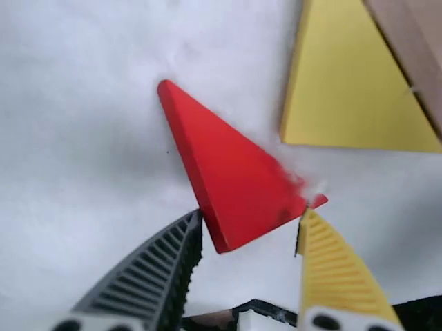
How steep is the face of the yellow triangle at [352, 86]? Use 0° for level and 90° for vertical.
5°

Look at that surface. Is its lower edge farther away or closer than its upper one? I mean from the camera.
Farther away

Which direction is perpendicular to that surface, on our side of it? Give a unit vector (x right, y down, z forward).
x=0.02, y=0.49, z=-0.87

